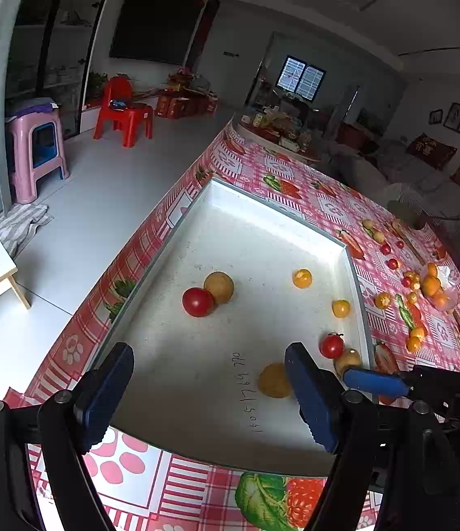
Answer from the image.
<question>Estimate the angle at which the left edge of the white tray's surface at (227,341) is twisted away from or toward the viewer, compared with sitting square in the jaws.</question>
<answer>17° toward the viewer</answer>
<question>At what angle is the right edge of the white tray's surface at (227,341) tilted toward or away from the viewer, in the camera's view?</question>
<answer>24° away from the viewer</answer>
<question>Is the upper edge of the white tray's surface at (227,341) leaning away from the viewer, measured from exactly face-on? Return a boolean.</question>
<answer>true</answer>
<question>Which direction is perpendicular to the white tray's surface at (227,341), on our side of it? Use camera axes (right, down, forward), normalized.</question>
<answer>[0.36, -0.68, -0.64]</answer>
